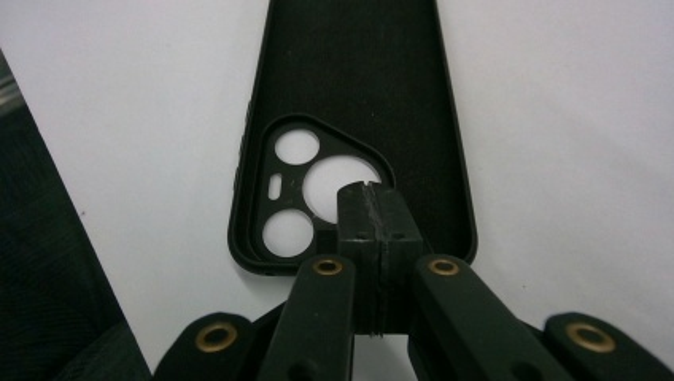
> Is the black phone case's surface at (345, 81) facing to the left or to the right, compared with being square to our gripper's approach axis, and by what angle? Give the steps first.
Normal (right, down, forward): x=-0.01, y=-0.44, z=-0.90
Fingers: x=-0.01, y=-0.31, z=0.95
Result: to the left by 1 degree
